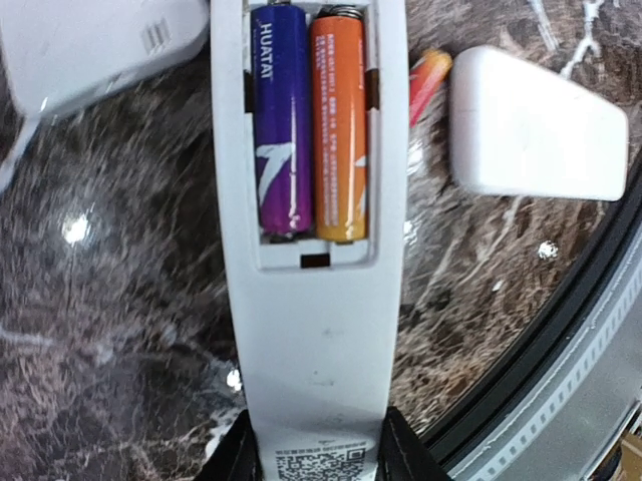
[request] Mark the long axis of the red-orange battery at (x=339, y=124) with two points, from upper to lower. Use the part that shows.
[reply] (x=338, y=7) and (x=338, y=242)
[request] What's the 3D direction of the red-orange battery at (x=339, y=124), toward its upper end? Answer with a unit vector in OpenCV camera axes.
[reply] x=0.00, y=-0.96, z=-0.28
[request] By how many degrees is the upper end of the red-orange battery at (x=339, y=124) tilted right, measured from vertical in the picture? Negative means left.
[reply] 0
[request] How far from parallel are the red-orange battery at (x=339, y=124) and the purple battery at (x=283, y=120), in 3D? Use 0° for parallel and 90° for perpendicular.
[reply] 1 degree
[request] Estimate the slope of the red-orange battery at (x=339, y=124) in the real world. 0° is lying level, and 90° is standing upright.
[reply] 3 degrees
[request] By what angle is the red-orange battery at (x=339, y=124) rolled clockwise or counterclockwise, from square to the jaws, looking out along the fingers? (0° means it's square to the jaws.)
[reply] 1 degree clockwise
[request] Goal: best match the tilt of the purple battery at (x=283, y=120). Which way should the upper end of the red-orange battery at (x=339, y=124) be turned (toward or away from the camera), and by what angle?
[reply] turn it 1 degree toward the camera
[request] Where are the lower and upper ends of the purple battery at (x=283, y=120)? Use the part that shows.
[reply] (x=286, y=236) and (x=283, y=5)
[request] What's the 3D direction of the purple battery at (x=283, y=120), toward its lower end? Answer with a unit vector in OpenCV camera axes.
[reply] x=0.00, y=0.96, z=0.30
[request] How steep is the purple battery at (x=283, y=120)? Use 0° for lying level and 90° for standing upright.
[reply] 4 degrees
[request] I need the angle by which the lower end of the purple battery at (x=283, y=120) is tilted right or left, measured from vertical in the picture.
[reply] 1 degree right
